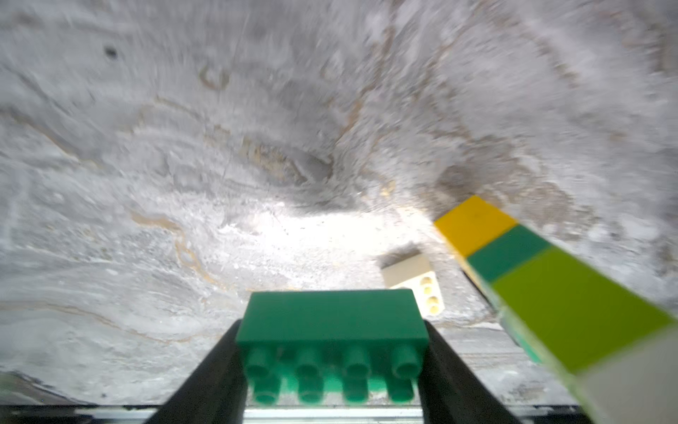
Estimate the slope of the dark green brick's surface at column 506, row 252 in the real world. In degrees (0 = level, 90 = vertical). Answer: 90°.
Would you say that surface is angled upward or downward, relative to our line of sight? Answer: Up.
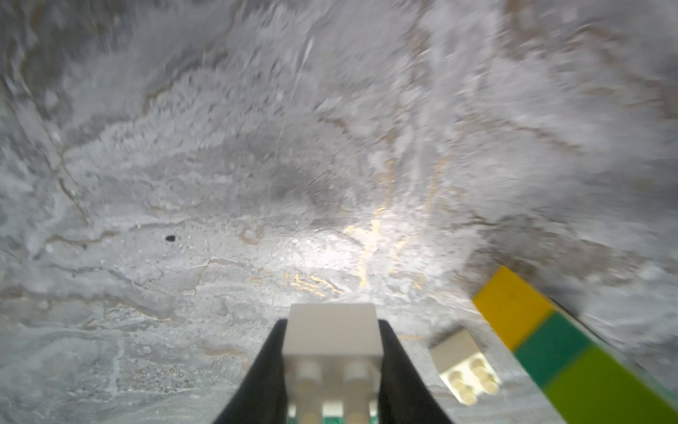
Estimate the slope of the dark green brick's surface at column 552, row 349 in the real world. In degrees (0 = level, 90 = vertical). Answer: 89°.
